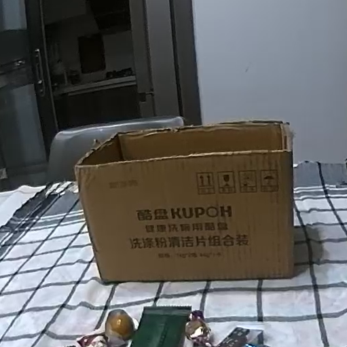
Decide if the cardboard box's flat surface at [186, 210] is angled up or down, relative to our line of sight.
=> down
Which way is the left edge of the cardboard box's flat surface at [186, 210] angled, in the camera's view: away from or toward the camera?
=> away
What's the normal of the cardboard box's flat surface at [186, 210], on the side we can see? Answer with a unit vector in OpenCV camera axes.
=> x=-0.22, y=0.35, z=-0.91
